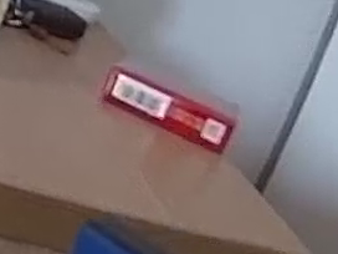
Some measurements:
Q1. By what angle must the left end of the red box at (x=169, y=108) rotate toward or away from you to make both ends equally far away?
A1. turn it toward me by 1°

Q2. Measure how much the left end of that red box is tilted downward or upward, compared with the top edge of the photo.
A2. upward by 25°

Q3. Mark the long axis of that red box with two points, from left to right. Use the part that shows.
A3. (x=106, y=80) and (x=232, y=137)

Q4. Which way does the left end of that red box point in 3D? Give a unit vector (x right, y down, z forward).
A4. [-0.91, -0.41, 0.01]

